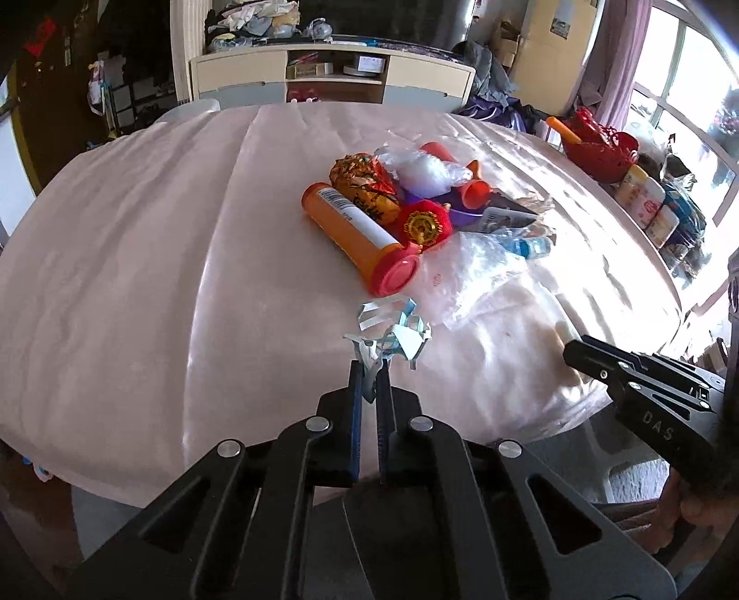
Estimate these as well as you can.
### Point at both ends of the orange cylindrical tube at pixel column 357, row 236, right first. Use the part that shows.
column 405, row 284 and column 307, row 188

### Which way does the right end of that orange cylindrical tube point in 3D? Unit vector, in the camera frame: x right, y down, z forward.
[0.60, 0.68, -0.42]

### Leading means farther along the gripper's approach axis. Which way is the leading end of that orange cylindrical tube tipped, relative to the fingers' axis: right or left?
left

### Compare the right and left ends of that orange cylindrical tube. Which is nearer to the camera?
right

